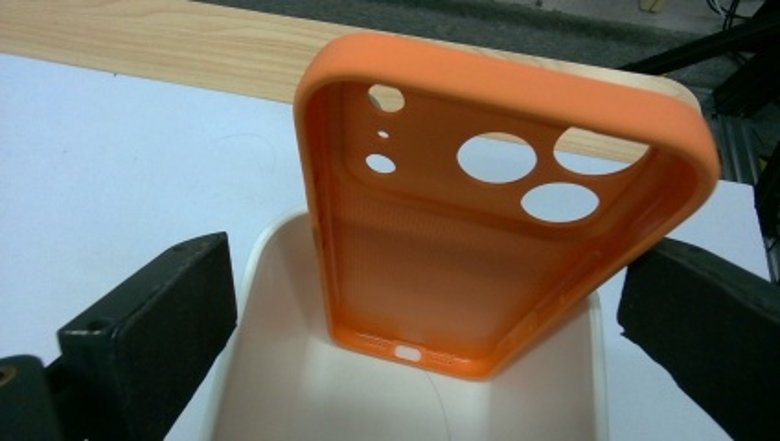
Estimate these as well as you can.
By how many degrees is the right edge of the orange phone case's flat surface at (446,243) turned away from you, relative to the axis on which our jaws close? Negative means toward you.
-13
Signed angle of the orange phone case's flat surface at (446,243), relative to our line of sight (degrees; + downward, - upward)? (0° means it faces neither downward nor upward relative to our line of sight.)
55
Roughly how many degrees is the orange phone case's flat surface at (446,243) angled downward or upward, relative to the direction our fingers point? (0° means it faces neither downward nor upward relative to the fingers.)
35 degrees downward
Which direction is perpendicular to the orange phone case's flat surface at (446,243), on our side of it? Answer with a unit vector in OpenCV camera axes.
(-0.22, 0.78, -0.59)
